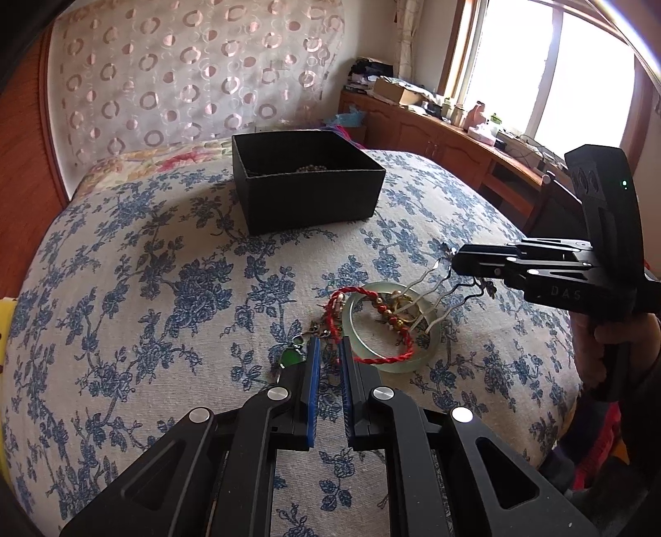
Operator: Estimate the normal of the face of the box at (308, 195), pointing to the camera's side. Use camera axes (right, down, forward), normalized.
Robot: [0.40, 0.70, -0.59]
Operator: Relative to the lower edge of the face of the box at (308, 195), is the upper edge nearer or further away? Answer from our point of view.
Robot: Nearer
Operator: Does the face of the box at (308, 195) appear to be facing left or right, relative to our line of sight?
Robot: Right
